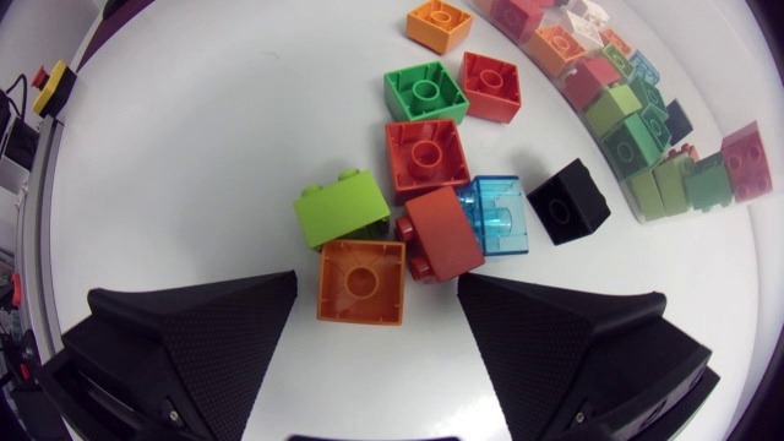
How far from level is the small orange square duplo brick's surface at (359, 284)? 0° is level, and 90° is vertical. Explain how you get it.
Normal (right, down, forward): x=-0.06, y=-0.20, z=-0.98
Up: x=0.03, y=-0.23, z=-0.97
Result: 5 degrees
